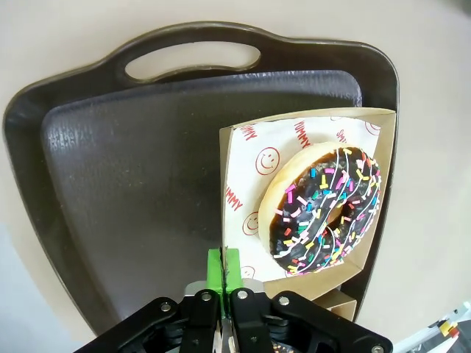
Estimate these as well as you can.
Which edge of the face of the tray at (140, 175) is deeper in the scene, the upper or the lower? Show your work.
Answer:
Normal (right, down, forward): (0.18, 0.38, -0.91)
Result: the lower edge
